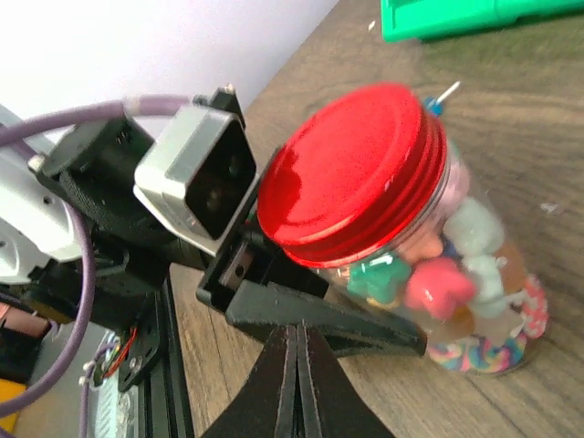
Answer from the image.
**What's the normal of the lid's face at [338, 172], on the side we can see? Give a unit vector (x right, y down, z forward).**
[-0.66, -0.50, -0.56]

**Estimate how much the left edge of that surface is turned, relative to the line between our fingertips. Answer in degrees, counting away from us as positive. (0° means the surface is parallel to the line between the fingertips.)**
41

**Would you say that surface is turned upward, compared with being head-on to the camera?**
Yep.

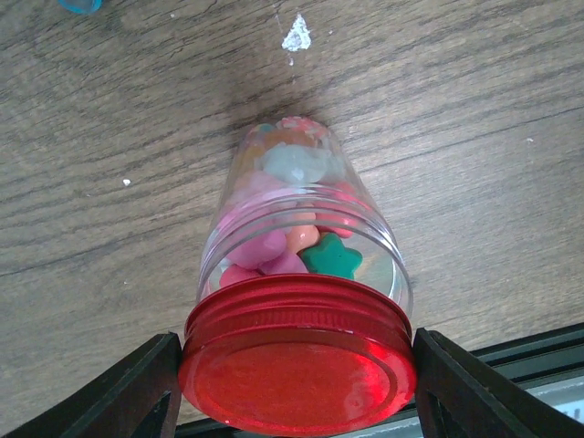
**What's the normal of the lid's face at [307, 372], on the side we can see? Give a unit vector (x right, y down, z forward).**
[-0.01, 0.63, -0.78]

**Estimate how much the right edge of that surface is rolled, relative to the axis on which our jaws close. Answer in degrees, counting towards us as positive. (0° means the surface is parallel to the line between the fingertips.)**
0

